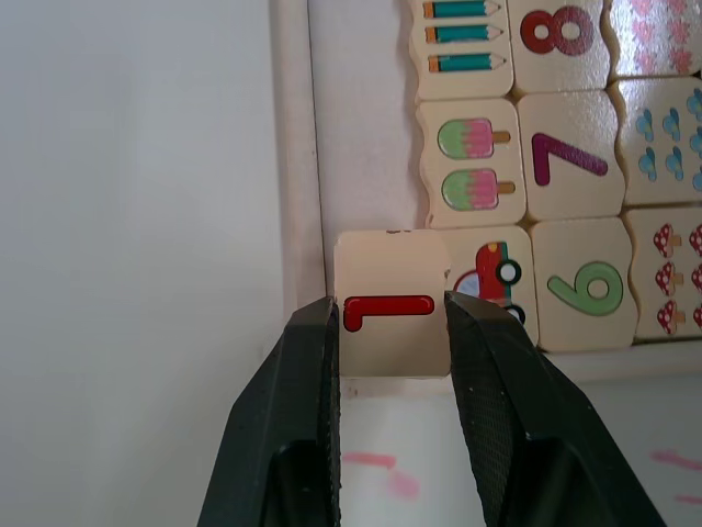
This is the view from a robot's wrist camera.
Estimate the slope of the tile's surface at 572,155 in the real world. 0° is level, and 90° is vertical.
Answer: 1°
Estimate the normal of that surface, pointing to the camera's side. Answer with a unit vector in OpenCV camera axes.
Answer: [0.03, -0.03, -1.00]
